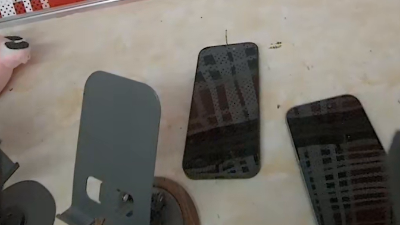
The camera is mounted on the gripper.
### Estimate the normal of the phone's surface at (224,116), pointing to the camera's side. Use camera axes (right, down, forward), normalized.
x=-0.22, y=-0.61, z=-0.76

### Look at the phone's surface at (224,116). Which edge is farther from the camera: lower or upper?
upper

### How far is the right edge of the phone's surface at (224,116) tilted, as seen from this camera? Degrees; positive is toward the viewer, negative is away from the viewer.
13

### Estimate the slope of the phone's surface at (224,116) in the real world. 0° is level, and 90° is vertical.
1 deg

